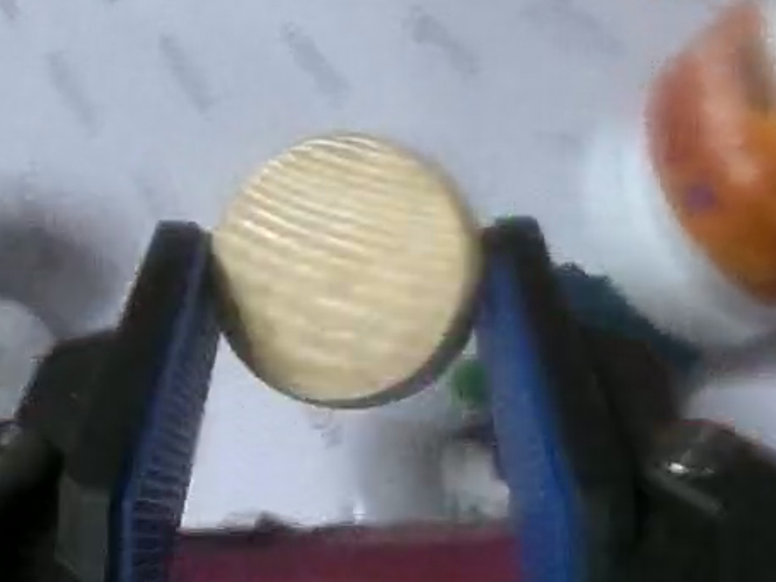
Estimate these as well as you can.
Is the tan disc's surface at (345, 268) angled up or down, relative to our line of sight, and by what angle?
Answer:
up by 17 deg
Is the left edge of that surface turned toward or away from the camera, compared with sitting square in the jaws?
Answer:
away
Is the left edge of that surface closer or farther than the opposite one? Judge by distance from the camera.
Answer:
farther
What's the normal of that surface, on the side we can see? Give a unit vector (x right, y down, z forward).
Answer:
(-0.18, -0.26, -0.95)
